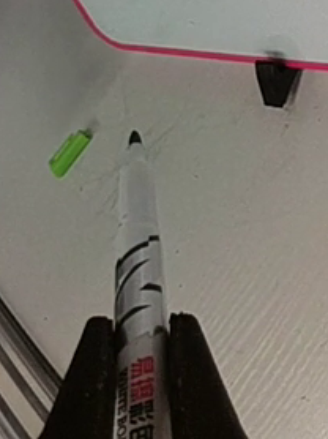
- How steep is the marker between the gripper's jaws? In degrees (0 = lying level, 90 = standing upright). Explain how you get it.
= Ends: upper (138, 131); lower (144, 438)
Axis, lower to upper (right, down, forward): [-0.05, -0.70, 0.72]
Up: [-0.54, -0.17, -0.82]
Result: 26°
